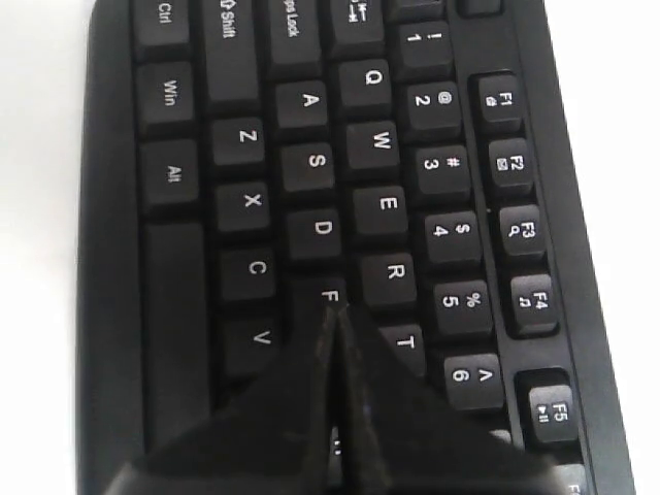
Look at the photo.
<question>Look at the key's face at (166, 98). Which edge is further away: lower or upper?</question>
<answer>The upper edge</answer>
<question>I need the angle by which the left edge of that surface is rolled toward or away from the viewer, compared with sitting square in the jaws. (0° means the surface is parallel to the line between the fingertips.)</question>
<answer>Away from the viewer by 6°</answer>
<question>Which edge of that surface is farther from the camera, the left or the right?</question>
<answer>The left edge</answer>
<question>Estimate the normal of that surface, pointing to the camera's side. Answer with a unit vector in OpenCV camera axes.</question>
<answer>(-0.09, -0.12, -0.99)</answer>
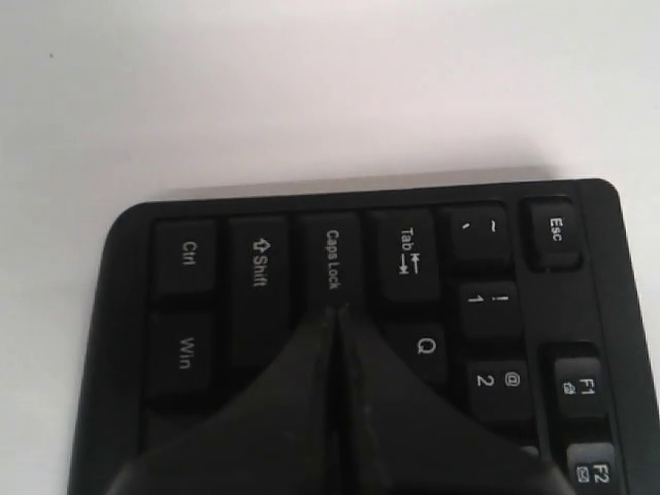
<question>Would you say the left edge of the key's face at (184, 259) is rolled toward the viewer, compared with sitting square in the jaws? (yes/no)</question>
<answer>No</answer>
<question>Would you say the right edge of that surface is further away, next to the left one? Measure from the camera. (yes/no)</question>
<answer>No</answer>
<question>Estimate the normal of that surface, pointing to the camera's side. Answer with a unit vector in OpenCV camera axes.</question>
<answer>(-0.14, -0.25, -0.96)</answer>
